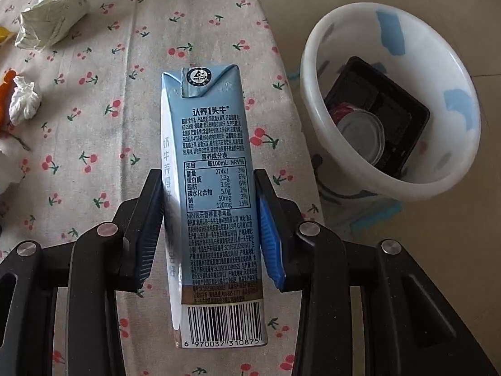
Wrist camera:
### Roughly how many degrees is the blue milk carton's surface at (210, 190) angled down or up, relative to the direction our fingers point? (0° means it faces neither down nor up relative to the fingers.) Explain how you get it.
Normal (right, down, forward): x=0.15, y=-0.17, z=-0.97
Fingers: x=-0.14, y=-0.52, z=0.84
Result: up by 41°

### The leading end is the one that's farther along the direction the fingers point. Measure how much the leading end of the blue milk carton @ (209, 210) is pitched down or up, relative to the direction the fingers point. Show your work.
Ends: upper (201, 66); lower (219, 351)
Axis, lower to upper (right, down, forward): x=-0.11, y=-0.98, z=0.15
Fingers: x=-0.14, y=-0.52, z=0.84
Result: up by 49°

